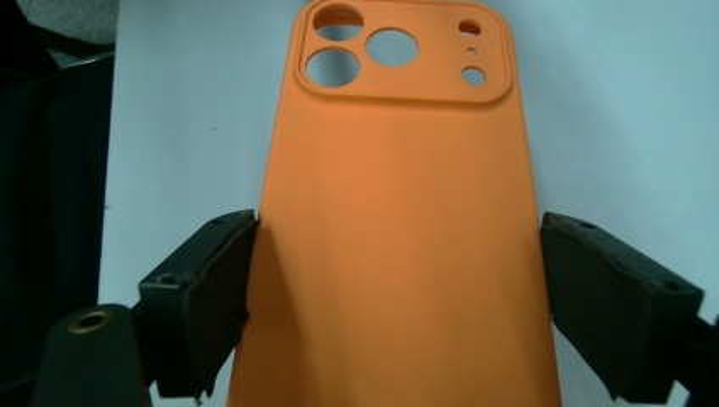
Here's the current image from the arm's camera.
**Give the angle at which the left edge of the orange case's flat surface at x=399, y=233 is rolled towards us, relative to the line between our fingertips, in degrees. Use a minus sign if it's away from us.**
-1

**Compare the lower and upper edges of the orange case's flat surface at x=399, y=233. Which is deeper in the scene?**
The upper edge

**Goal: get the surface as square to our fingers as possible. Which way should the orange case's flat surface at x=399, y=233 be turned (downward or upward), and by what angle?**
Turn it 39 deg downward

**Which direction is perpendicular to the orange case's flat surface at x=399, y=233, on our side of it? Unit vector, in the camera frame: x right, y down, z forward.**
x=-0.01, y=-0.37, z=-0.93

